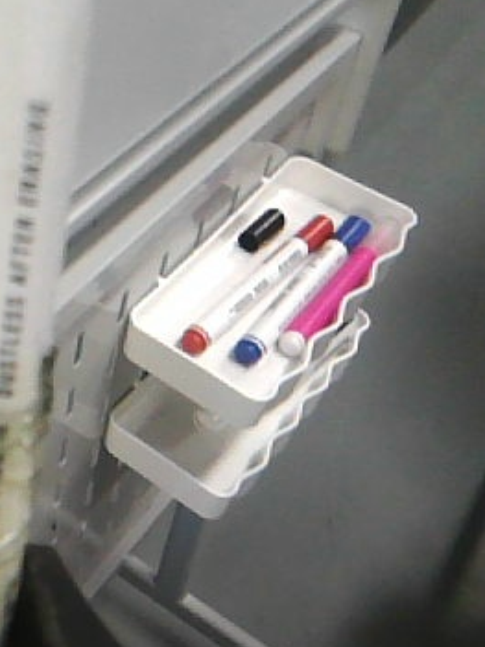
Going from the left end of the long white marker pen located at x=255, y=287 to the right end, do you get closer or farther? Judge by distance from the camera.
farther

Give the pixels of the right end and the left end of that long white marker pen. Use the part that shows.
x=330, y=220 and x=184, y=350

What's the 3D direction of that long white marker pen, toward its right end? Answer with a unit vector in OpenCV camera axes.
x=0.54, y=-0.52, z=0.66

